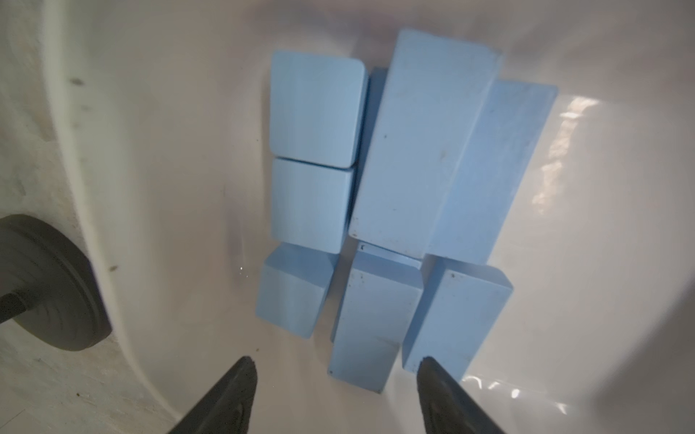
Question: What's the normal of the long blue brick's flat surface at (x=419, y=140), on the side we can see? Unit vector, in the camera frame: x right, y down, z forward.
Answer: (-0.15, 0.34, -0.93)

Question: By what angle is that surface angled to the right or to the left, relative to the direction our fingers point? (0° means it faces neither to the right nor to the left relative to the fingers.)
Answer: Left by 11°

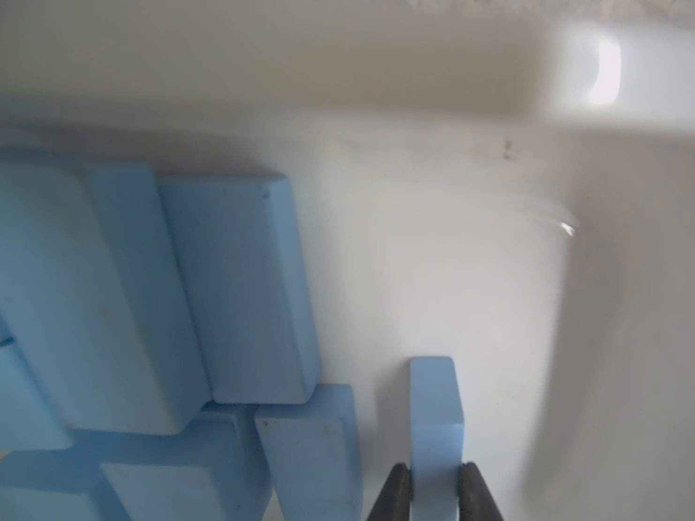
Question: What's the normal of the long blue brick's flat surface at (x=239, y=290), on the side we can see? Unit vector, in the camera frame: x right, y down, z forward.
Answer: (-0.24, 0.31, -0.92)

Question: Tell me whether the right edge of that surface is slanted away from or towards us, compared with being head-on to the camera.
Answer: Towards

